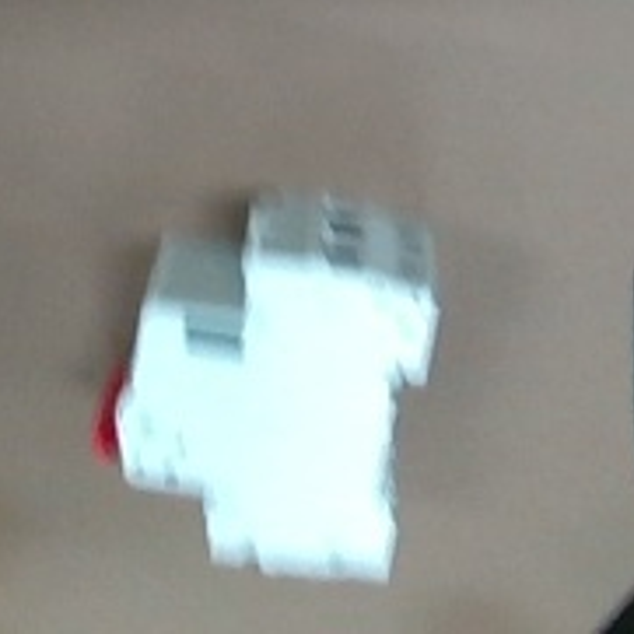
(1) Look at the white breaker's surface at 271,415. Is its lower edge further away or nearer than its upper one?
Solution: further away
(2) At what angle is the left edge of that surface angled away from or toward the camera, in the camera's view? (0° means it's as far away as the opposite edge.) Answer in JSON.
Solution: {"direction": "away", "degrees": 5}
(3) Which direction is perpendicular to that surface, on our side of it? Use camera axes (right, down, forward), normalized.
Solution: (-0.04, 0.50, -0.86)
